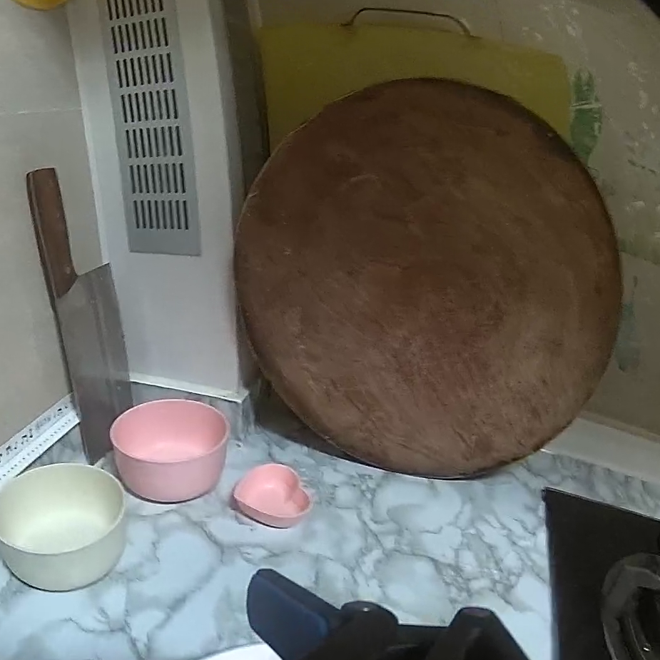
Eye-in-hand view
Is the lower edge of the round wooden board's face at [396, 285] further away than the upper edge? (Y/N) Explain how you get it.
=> Normal (right, down, forward): (-0.08, 0.39, -0.92)
Result: Y
